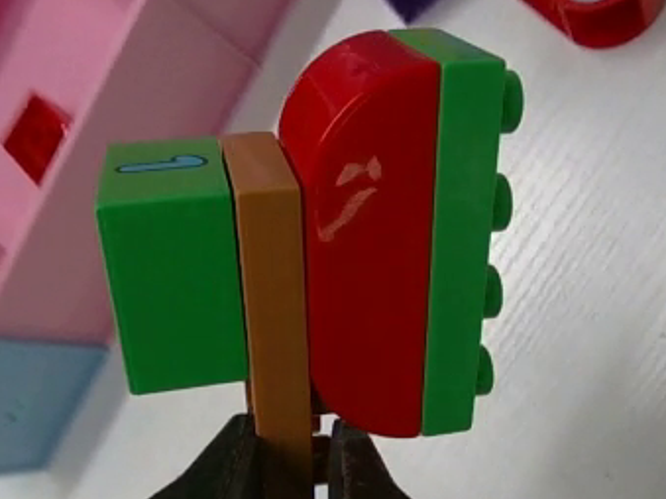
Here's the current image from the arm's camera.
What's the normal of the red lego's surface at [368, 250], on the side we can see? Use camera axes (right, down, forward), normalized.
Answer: x=0.17, y=0.36, z=-0.92
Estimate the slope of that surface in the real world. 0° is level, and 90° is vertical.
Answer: 48 degrees.
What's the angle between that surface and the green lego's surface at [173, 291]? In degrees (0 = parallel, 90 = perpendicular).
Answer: 2 degrees.
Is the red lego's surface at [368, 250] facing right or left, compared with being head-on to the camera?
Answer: Right.
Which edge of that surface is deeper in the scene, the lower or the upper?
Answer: Lower.
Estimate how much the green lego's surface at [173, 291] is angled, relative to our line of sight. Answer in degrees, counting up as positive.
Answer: -26
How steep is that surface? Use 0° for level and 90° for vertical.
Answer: 50 degrees.
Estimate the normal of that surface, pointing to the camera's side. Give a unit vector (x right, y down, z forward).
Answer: x=0.18, y=0.39, z=-0.90
